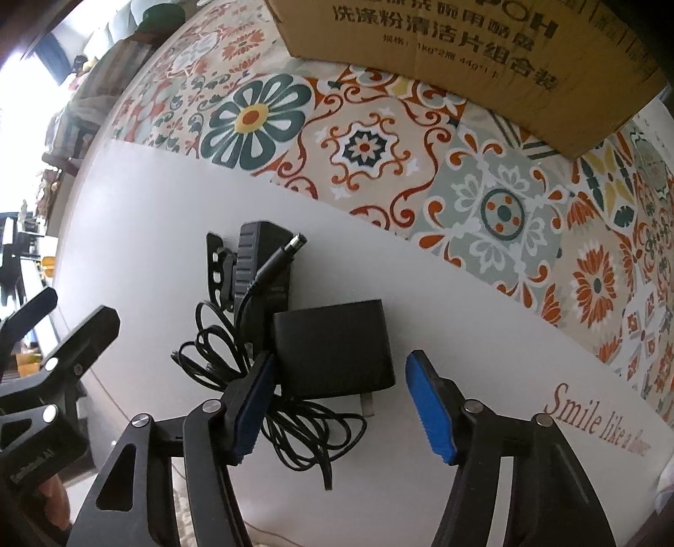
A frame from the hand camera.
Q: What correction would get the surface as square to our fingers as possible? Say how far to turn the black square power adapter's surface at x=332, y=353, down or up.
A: Turn it 26 deg down
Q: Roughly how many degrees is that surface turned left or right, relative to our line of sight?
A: 4 deg left
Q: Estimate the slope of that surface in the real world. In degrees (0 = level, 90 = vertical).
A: 13 deg
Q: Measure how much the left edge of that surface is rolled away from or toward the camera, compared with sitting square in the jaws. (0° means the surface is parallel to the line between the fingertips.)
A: 3 deg away
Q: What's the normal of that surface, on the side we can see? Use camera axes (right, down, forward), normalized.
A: x=-0.06, y=-0.26, z=-0.96
